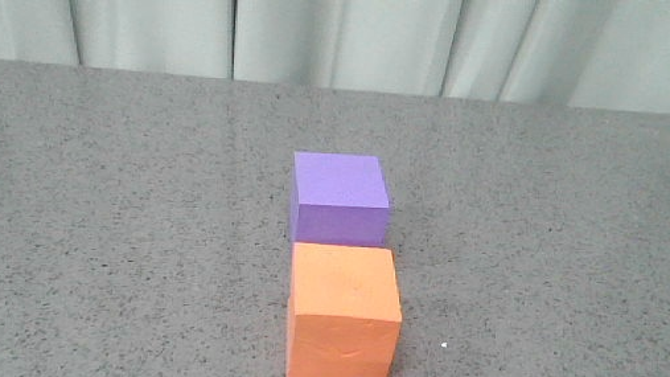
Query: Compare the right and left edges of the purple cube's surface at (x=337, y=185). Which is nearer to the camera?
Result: Left
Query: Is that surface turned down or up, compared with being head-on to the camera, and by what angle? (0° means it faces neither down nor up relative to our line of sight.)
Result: 54 degrees up
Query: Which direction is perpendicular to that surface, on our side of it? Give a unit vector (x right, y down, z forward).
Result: x=0.11, y=-0.80, z=-0.58
